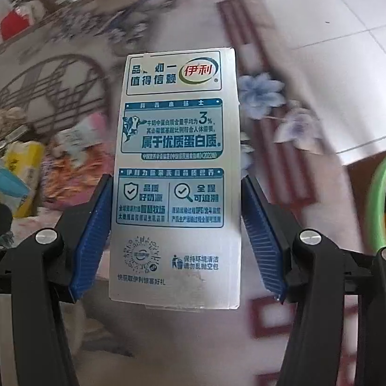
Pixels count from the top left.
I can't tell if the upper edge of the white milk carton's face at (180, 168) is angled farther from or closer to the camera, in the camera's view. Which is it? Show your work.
Normal (right, down, forward): [-0.13, -0.08, -0.99]
Result: Farther from the camera
